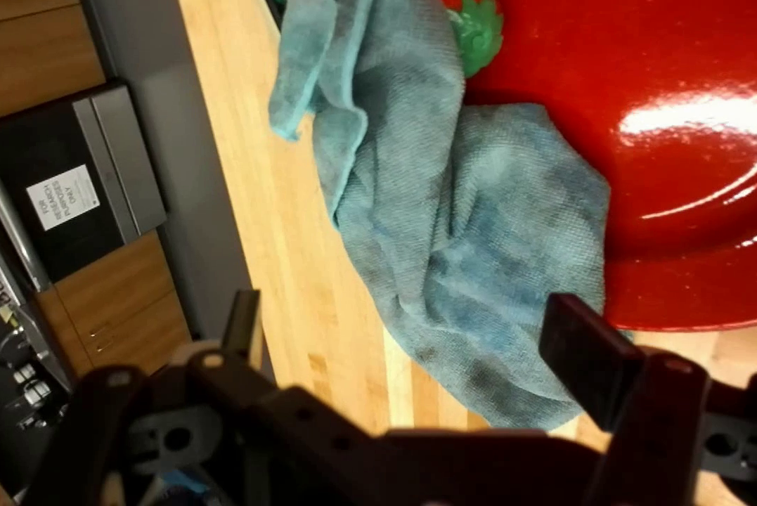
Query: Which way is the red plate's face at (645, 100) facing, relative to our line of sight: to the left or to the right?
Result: left
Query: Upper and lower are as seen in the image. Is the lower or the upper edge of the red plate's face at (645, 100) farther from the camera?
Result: lower
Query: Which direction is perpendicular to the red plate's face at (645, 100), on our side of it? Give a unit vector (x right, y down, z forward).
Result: [-0.59, 0.46, -0.66]
